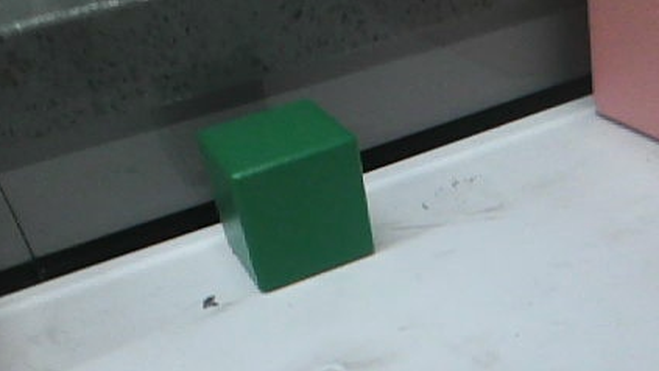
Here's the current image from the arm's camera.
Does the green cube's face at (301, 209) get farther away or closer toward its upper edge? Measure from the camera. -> Closer.
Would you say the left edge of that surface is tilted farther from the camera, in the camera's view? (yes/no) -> No.
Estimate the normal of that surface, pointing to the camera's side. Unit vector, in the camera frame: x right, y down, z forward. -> [0.34, 0.35, -0.87]
